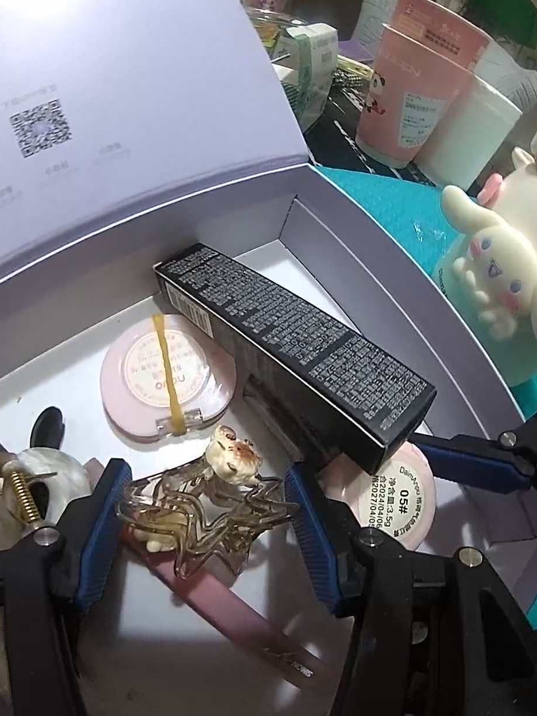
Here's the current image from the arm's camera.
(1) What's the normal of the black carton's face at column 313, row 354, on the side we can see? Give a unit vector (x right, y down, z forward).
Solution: (-0.07, -0.65, -0.75)
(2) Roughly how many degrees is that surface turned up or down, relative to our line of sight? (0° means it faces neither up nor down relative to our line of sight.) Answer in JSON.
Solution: {"direction": "up", "degrees": 41}
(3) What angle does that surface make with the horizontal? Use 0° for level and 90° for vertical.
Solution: 24 deg
